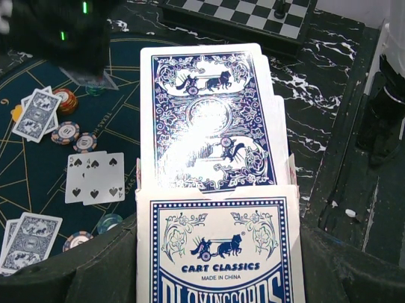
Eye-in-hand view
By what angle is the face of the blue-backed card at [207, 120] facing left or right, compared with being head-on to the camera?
Left by 1°
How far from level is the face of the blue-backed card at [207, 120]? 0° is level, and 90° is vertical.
4°
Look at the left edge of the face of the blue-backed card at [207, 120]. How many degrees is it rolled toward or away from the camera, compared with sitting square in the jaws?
Toward the camera by 2°
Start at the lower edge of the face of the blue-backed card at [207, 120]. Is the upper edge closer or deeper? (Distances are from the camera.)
Deeper
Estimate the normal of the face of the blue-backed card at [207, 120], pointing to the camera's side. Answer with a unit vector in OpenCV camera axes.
[-0.03, -0.46, -0.89]
